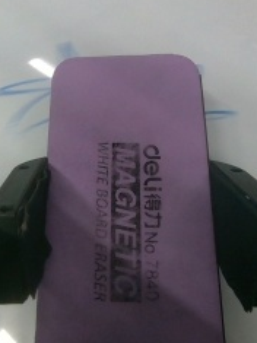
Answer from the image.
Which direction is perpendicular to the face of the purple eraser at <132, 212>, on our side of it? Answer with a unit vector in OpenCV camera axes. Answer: (0.03, -0.23, -0.97)
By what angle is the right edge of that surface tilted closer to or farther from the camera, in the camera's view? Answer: Farther from the camera by 2°.
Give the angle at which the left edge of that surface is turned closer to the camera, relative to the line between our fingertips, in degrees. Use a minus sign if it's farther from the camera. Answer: -5
